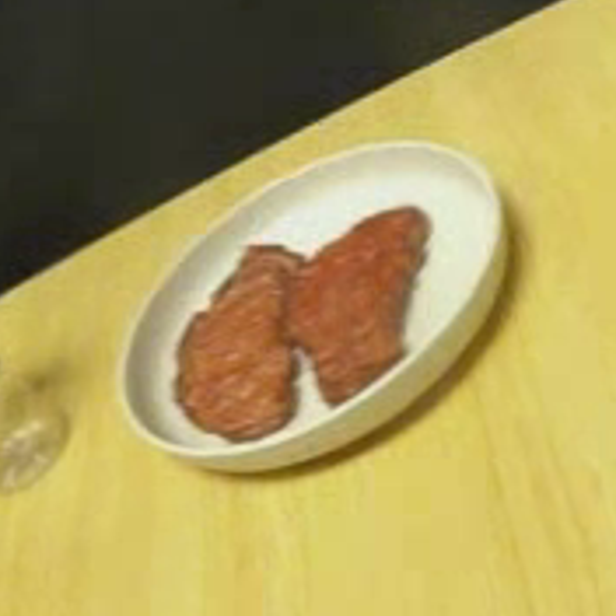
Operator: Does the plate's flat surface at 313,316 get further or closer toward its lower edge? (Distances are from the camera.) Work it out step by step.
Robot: Normal (right, down, forward): x=-0.52, y=-0.65, z=-0.55
Result: Closer
